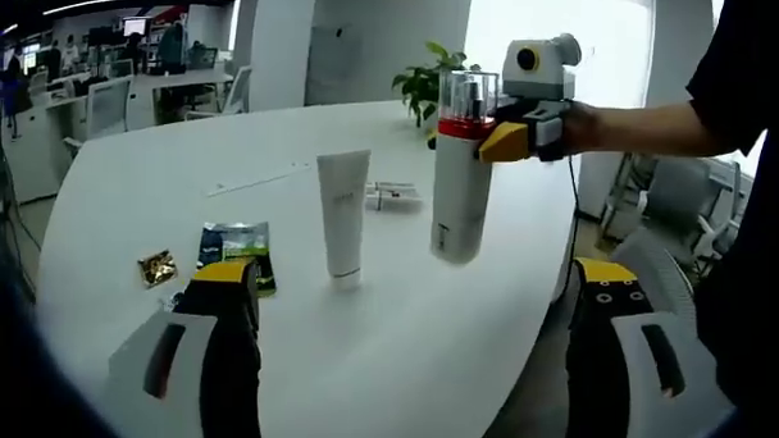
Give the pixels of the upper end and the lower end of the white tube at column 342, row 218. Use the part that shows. column 343, row 149 and column 345, row 287
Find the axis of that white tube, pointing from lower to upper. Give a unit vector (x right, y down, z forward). [0.07, -0.84, -0.54]
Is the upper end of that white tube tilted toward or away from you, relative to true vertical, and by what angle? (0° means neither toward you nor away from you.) away by 1 degree
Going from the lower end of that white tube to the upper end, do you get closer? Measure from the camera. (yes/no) yes
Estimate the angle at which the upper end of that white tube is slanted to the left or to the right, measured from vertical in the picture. left by 1 degree
